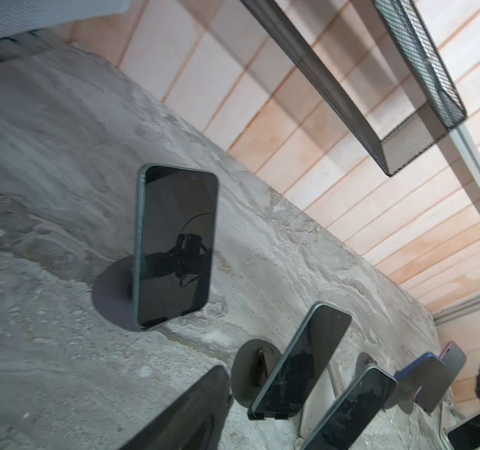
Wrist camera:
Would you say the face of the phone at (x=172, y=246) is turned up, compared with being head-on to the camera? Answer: No.
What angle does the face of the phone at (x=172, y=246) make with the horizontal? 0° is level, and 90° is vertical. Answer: 43 degrees.
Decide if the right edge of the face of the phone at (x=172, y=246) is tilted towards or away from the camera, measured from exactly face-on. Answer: Away.
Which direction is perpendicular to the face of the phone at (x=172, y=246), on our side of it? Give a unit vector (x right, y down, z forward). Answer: [0.59, 0.23, -0.77]
